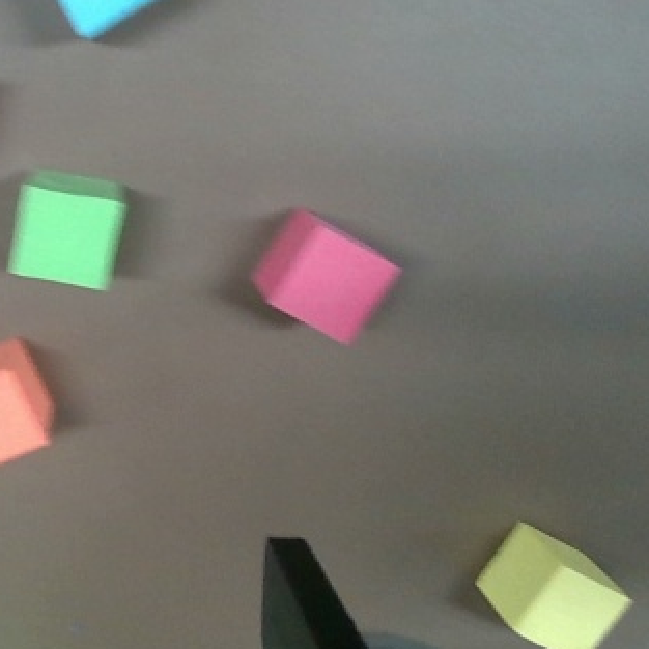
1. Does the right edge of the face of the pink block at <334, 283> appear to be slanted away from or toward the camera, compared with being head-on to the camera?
Away from the camera
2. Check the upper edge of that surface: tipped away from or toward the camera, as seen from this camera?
Toward the camera
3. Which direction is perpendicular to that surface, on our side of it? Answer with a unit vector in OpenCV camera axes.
x=0.25, y=0.32, z=-0.91
